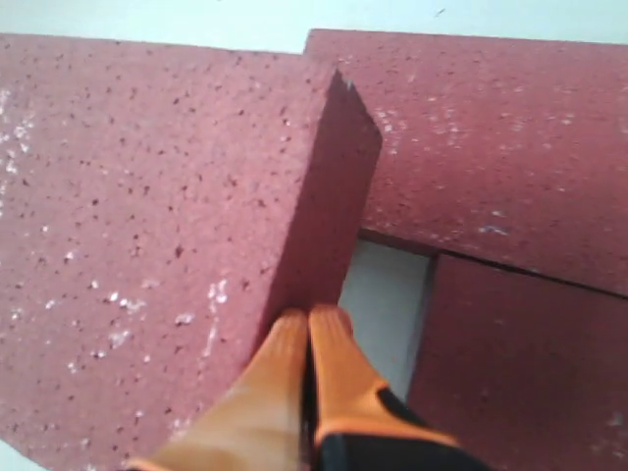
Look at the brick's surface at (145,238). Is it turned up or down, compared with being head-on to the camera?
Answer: up
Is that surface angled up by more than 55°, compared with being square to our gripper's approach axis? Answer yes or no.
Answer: no
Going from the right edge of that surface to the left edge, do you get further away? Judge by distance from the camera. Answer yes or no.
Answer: yes
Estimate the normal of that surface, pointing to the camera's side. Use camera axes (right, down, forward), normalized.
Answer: x=-0.34, y=-0.13, z=-0.93
